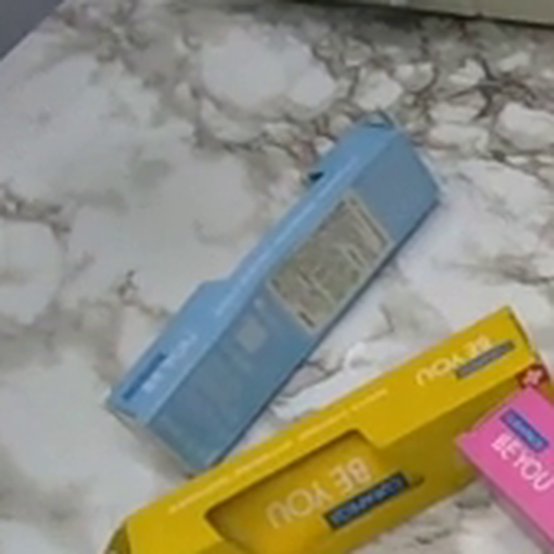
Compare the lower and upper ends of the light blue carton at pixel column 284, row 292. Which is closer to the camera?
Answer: Lower
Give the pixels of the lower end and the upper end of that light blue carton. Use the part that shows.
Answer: column 155, row 442 and column 413, row 144
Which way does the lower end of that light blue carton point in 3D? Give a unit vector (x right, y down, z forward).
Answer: (-0.63, 0.73, -0.24)
